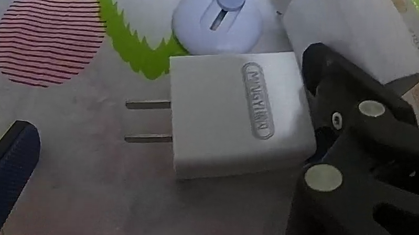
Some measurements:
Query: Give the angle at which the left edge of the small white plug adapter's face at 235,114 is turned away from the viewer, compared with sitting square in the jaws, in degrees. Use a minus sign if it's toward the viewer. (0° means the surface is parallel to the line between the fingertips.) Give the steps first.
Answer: Normal (right, down, forward): (0.08, -0.33, -0.94)
Line between the fingertips: (0.99, -0.01, 0.13)
Result: 2
